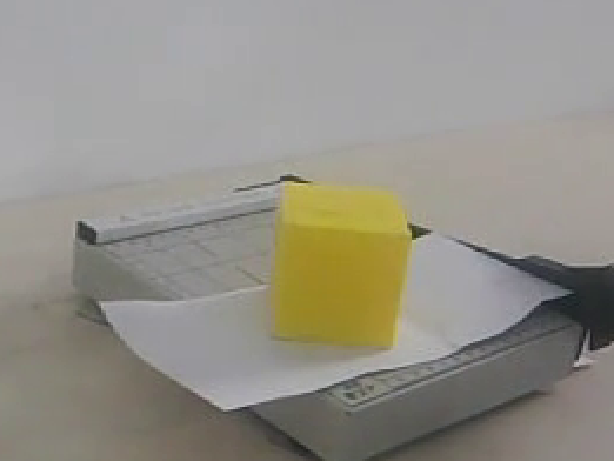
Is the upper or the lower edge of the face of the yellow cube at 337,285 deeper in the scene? Lower
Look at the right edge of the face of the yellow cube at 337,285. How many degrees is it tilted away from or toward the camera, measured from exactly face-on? 6 deg away
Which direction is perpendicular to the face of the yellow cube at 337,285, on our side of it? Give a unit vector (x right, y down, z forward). x=0.06, y=0.38, z=-0.92
